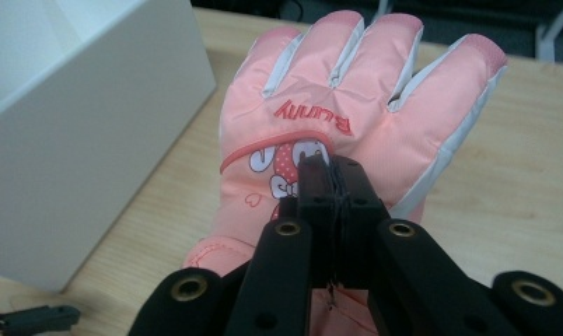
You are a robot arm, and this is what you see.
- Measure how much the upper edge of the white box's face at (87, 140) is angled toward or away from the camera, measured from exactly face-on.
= 17 degrees toward
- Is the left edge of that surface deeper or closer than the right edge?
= closer
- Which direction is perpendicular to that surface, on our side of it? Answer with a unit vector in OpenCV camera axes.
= (0.92, 0.27, -0.29)
